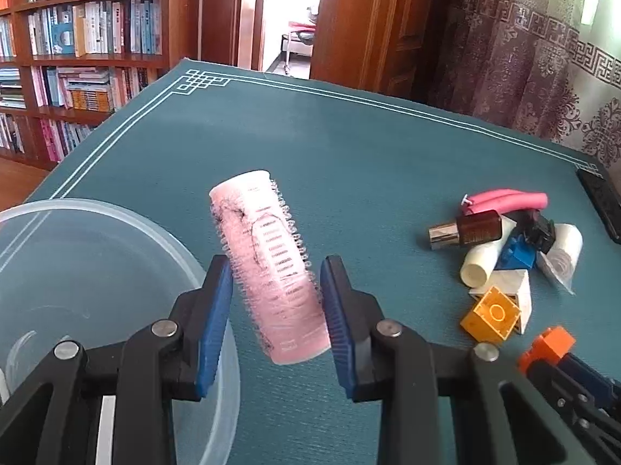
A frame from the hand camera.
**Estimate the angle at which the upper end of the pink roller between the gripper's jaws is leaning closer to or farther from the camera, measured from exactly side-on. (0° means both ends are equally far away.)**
2° farther

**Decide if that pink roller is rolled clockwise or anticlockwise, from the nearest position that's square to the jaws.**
anticlockwise

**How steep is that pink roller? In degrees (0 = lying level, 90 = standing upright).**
29°

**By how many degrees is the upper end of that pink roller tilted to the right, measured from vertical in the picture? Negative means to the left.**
-22

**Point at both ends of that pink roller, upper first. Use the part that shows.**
(235, 176) and (310, 360)

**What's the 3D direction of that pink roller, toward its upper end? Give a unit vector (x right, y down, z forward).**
[-0.39, -0.92, 0.09]

